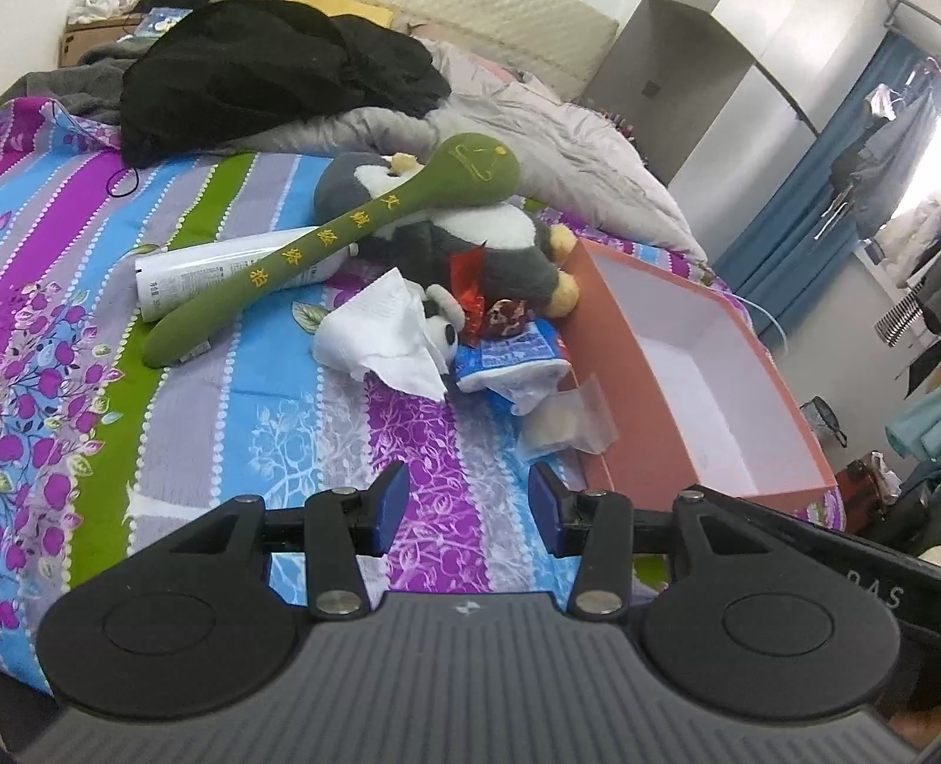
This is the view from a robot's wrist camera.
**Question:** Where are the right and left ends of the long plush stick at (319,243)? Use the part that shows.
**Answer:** (513,152) and (142,359)

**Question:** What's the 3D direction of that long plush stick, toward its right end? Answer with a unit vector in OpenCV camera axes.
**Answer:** (0.71, -0.57, 0.42)

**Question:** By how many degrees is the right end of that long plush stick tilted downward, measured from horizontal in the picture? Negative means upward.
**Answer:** -29

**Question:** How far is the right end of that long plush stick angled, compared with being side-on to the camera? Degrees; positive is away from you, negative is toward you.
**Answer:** 23

